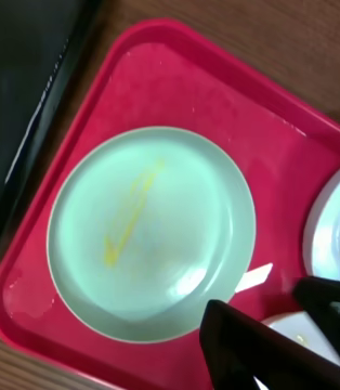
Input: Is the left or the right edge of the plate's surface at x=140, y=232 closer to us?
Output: Left
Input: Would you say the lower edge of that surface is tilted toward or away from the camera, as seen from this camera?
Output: Away
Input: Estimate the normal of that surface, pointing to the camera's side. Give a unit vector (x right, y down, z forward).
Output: [0.48, 0.13, -0.87]
